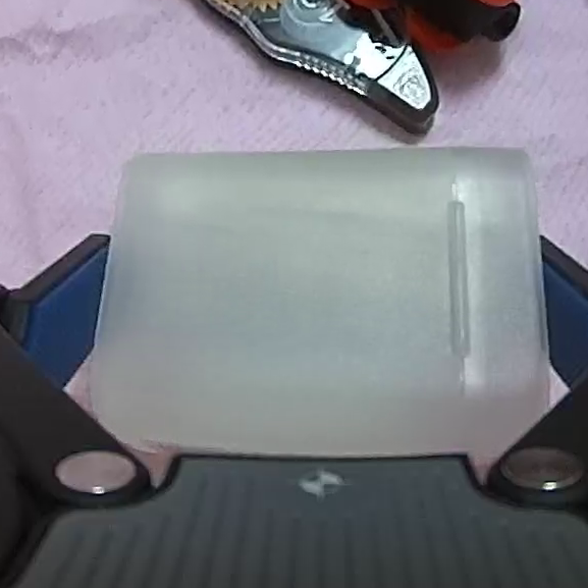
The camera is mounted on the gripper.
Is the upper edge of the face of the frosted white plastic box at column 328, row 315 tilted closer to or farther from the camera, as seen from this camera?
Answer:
farther from the camera
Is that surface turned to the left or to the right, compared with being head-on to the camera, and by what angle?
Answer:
6 degrees to the left
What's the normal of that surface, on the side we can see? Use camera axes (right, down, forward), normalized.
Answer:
(-0.14, -0.21, -0.97)
